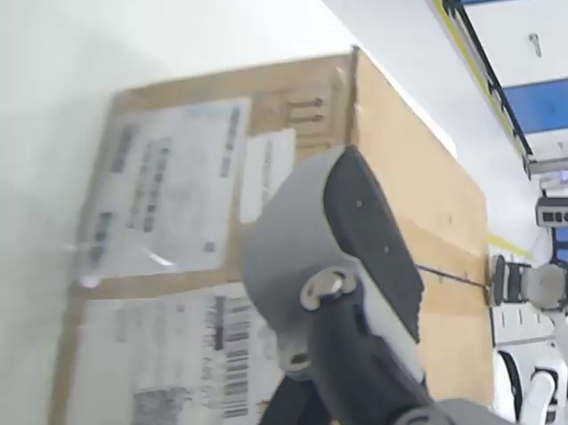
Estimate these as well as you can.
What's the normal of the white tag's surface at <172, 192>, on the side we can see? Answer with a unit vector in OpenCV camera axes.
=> x=-0.59, y=-0.26, z=-0.77
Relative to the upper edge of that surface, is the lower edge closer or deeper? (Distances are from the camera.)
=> Closer
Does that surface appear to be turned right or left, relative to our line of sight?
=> Left
